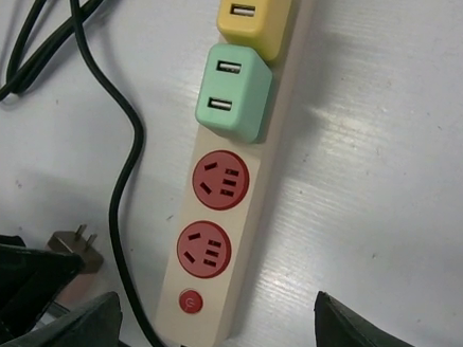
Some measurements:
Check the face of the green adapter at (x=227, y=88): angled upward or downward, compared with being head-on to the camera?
Up.
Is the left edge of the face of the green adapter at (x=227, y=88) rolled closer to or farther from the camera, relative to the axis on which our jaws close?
Farther.
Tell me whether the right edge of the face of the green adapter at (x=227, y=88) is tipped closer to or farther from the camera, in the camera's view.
Closer.
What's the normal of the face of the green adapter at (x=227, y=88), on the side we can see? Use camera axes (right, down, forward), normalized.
(-0.33, -0.11, -0.94)
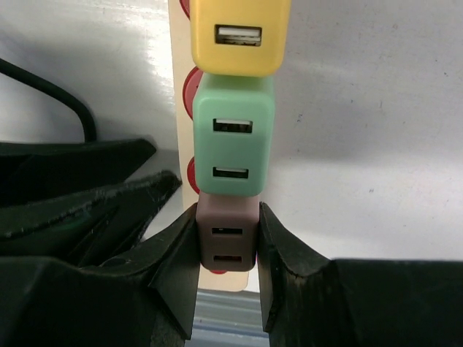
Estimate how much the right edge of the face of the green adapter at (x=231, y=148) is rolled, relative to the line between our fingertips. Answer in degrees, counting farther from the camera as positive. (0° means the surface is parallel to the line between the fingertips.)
-3
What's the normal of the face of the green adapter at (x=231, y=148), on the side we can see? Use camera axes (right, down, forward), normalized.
(-0.09, 0.63, -0.77)
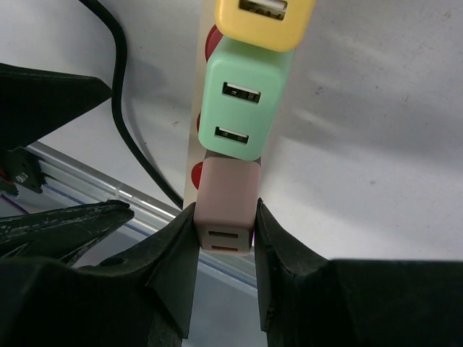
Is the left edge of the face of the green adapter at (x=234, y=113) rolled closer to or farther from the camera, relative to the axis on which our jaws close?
Farther.
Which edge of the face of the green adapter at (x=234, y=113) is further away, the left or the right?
Left.
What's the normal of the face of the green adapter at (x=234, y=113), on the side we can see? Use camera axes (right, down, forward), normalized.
(-0.25, 0.67, -0.70)
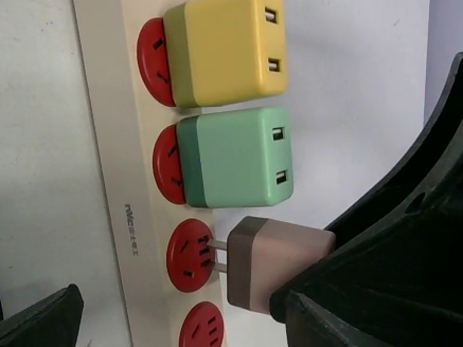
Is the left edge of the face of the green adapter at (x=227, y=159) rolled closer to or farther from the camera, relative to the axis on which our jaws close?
Farther.
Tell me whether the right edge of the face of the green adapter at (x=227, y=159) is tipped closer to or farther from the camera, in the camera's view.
Closer.
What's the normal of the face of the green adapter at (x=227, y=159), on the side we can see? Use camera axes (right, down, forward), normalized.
(-0.47, 0.13, -0.87)
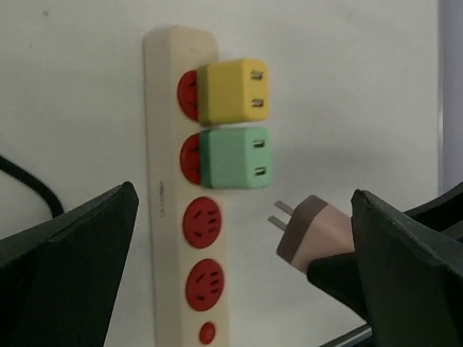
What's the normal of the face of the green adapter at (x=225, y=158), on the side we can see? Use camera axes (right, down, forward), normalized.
(-0.62, 0.09, -0.78)
